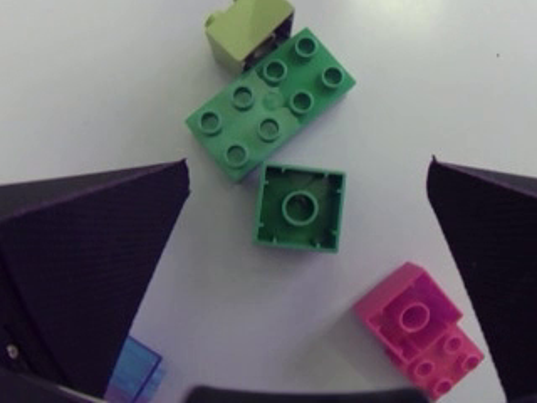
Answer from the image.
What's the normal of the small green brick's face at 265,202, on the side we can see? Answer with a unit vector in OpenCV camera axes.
(0.01, 0.04, -1.00)
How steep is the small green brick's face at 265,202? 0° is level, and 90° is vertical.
0 deg.
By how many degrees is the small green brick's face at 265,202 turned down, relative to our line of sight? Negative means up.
3
